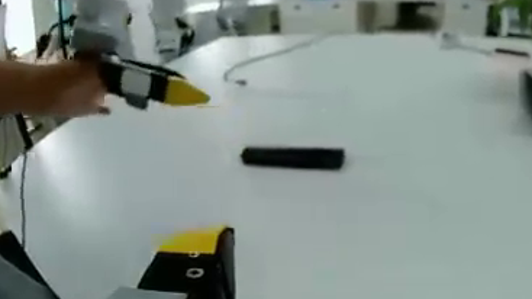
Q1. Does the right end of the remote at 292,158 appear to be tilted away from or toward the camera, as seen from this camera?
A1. Toward.

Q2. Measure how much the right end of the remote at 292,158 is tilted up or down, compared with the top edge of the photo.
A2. Down by 3 degrees.

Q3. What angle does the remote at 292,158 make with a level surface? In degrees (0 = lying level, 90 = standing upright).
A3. 0 degrees.

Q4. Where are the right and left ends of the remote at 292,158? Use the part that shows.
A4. 344,160 and 241,154

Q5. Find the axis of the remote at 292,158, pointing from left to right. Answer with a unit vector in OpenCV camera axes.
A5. (0.91, 0.03, -0.42)

